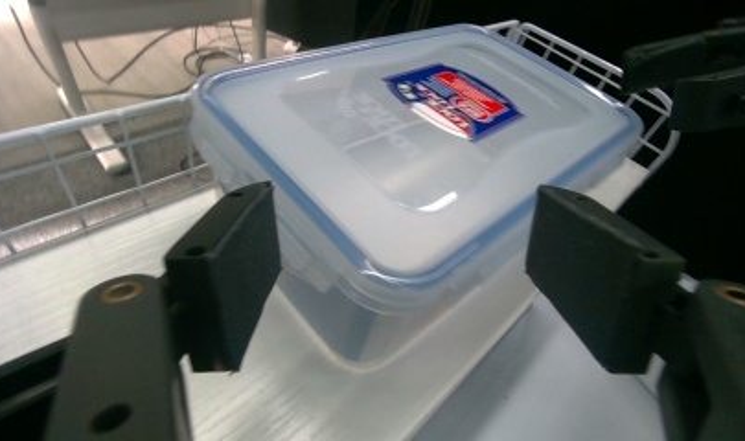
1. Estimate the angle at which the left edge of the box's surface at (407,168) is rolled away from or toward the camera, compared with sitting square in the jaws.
12° toward
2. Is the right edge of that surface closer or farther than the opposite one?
Farther
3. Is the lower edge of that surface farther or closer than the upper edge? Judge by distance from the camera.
Closer
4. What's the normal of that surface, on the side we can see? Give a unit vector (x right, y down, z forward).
x=0.20, y=-0.65, z=-0.73
